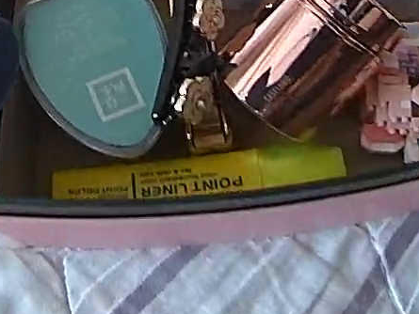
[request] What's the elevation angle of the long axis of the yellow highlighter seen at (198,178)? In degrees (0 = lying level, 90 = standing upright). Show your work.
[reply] Ends: right (344,156); left (51,185)
Axis, left to right (right, down, forward): x=0.99, y=-0.13, z=-0.09
Up: x=-0.07, y=-0.31, z=-0.95
Result: 3°
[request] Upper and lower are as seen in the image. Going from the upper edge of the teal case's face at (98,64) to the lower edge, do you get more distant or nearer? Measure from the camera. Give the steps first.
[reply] Normal (right, down, forward): x=-0.06, y=-0.22, z=-0.97
Result: Nearer
